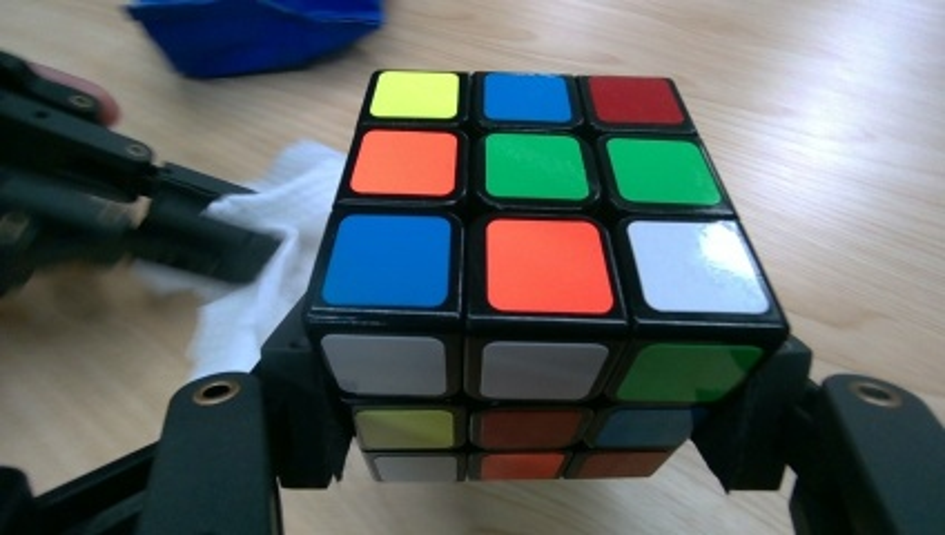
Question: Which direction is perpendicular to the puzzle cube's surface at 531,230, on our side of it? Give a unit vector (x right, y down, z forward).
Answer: x=0.03, y=-0.58, z=-0.82

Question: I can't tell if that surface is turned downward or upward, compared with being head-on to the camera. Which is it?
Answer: Up

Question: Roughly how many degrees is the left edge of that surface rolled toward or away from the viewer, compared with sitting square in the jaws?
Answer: 1 deg toward

